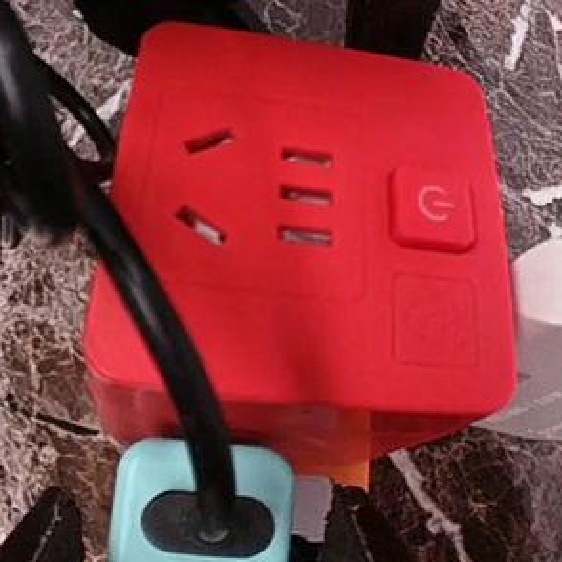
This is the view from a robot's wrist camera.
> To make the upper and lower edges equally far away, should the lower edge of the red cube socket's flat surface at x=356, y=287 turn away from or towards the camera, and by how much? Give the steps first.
Normal (right, down, forward): (0.18, -0.30, -0.94)
Result: turn it 18 deg away from the camera
